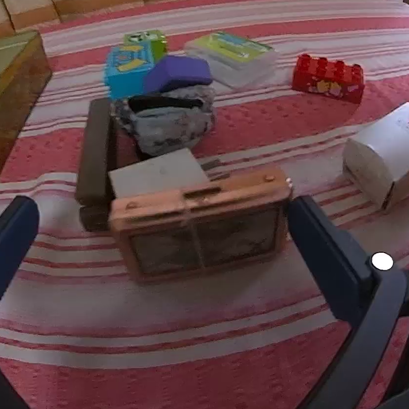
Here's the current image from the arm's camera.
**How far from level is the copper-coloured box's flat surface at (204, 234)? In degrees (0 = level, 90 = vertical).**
80 degrees.

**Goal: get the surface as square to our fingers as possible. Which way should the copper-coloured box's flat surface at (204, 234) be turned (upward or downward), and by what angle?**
Turn it upward by 9 degrees.

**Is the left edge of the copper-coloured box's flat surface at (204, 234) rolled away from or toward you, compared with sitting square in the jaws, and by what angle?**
Toward me by 2 degrees.

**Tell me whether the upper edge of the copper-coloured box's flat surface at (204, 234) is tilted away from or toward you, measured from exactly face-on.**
Toward me.

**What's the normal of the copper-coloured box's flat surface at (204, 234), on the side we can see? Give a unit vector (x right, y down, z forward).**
x=0.17, y=0.67, z=-0.73

